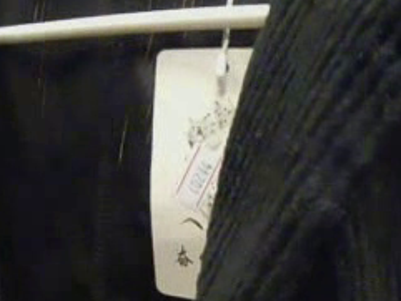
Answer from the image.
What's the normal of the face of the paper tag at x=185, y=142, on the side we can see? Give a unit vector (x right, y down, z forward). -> (-0.50, 0.09, -0.86)
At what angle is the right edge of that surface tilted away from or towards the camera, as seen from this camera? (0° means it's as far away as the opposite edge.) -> towards the camera by 32°
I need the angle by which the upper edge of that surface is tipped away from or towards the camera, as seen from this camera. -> towards the camera by 5°
